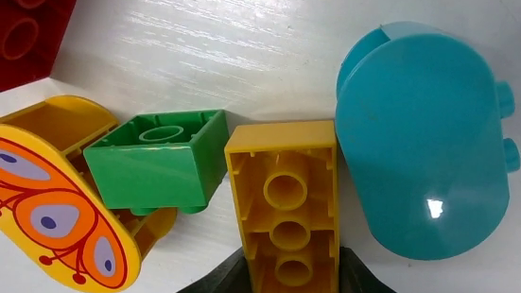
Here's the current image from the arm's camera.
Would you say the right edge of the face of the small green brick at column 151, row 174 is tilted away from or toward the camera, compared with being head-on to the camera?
toward the camera
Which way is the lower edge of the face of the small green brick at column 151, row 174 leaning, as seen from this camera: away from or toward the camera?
away from the camera
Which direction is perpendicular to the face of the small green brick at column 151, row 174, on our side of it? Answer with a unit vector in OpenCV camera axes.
[-0.16, 0.36, -0.92]
